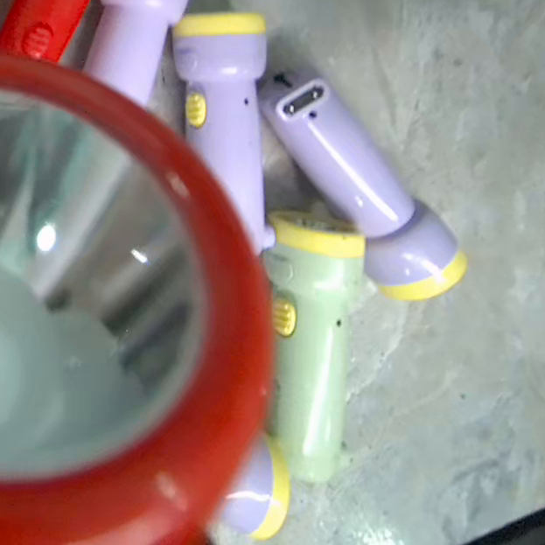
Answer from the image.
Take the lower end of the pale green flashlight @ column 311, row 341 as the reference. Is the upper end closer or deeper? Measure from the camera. Closer.
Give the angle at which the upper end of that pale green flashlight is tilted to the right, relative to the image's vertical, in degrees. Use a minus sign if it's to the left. 3
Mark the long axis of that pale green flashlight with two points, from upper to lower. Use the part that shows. column 317, row 216 and column 305, row 481
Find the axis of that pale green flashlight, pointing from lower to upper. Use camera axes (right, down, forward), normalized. x=0.12, y=-0.94, z=-0.33
